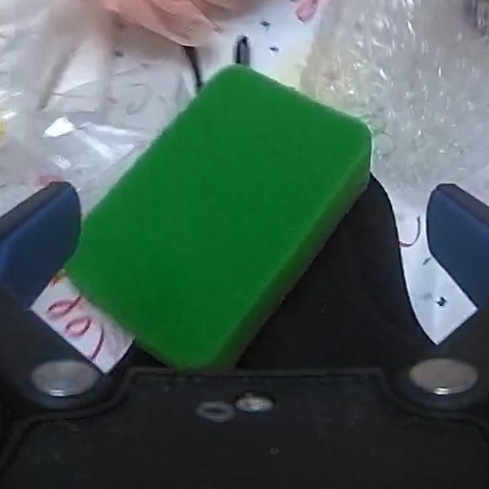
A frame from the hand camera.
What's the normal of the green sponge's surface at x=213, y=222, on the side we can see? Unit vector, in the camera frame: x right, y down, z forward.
[-0.13, -0.39, -0.91]
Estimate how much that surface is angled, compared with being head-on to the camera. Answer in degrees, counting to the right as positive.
-11
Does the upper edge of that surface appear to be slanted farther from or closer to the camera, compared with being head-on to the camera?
farther
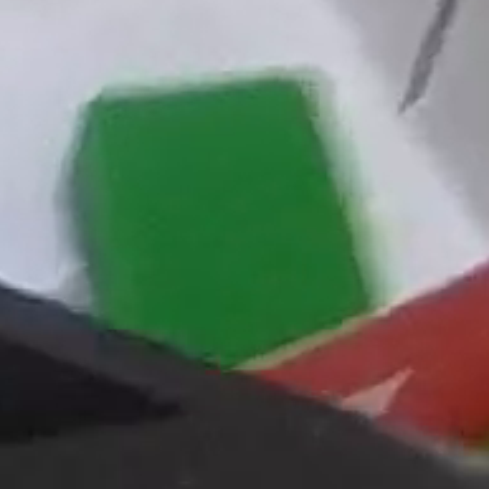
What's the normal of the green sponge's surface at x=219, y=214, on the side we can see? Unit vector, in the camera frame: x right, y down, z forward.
[0.23, -0.58, -0.78]
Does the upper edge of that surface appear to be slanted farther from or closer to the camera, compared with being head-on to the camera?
farther
